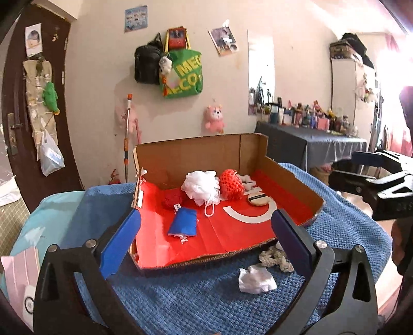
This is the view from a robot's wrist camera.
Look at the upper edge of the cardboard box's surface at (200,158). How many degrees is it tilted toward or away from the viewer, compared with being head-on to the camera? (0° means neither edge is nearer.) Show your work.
Normal (right, down, forward): (0.27, 0.38, -0.88)
Result: toward the viewer by 20 degrees
